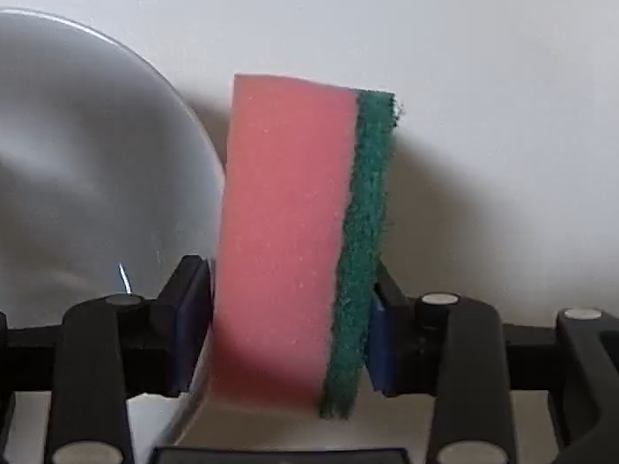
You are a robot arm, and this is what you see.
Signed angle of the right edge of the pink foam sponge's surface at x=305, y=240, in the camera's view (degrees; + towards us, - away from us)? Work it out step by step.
Normal (right, down, forward): x=-0.02, y=0.17, z=-0.99
Result: 2

